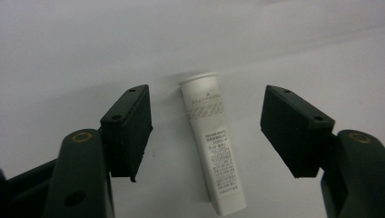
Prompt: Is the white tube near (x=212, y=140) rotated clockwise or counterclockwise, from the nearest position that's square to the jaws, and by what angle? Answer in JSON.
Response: {"direction": "counterclockwise", "degrees": 14}

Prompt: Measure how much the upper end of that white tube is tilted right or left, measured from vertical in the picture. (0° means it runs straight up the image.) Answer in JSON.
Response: {"direction": "left", "degrees": 14}

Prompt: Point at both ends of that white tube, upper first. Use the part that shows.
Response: (x=196, y=75) and (x=230, y=213)

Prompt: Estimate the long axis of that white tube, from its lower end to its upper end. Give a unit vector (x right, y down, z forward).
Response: (-0.24, -0.97, -0.01)

